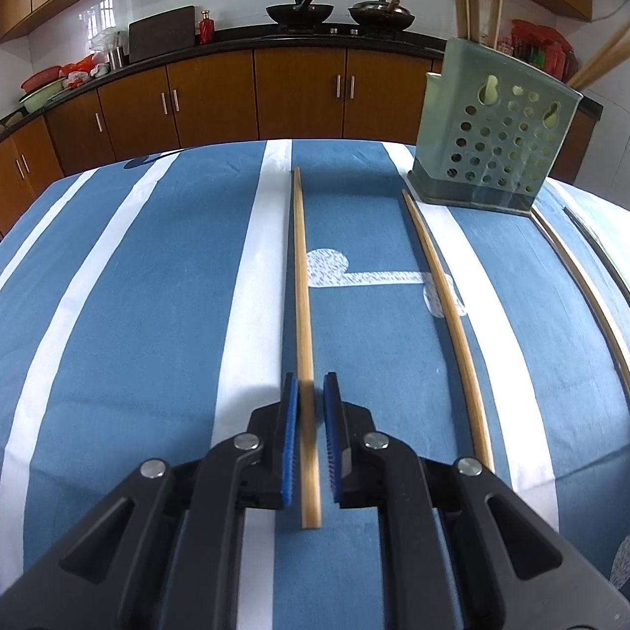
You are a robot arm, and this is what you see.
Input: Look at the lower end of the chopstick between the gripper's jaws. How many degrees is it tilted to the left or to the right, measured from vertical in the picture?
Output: 2° right
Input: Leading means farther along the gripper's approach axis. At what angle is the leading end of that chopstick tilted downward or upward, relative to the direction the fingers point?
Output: 36° up
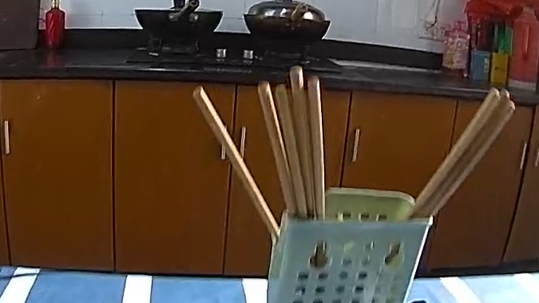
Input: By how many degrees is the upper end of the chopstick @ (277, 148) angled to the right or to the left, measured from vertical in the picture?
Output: 13° left
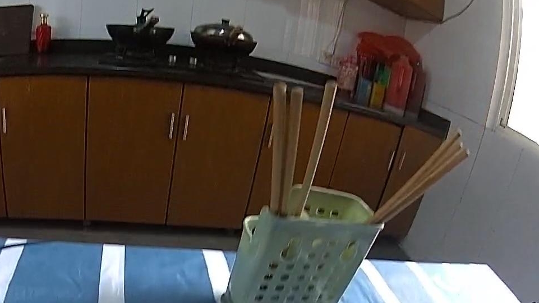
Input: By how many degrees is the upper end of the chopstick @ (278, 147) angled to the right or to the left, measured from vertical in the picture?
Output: 2° right
